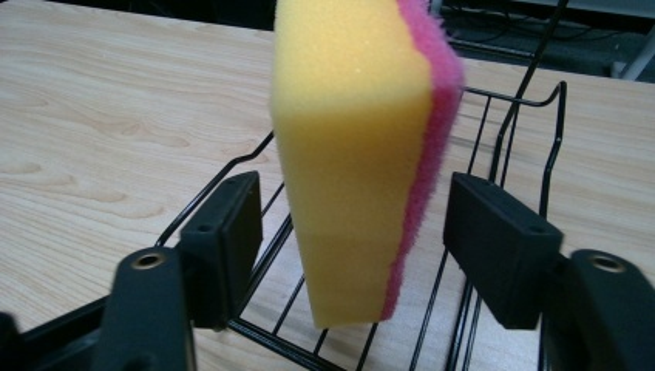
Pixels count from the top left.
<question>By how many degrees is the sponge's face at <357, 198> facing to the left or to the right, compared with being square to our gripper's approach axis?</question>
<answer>1 degree to the right</answer>
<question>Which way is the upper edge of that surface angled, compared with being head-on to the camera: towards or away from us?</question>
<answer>Towards us</answer>
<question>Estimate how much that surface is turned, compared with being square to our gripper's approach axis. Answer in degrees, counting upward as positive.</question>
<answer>-32</answer>
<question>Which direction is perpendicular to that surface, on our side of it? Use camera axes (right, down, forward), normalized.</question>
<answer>[0.02, 0.76, -0.65]</answer>
